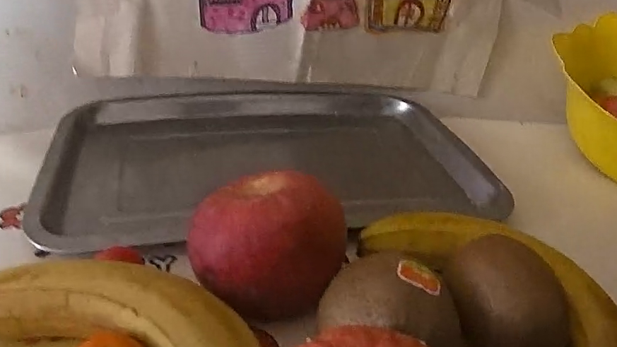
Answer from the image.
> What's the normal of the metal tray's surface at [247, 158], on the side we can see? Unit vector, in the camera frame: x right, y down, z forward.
(0.10, -0.87, -0.49)
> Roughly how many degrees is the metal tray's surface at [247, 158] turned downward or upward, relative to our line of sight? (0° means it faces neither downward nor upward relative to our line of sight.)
Upward by 62 deg
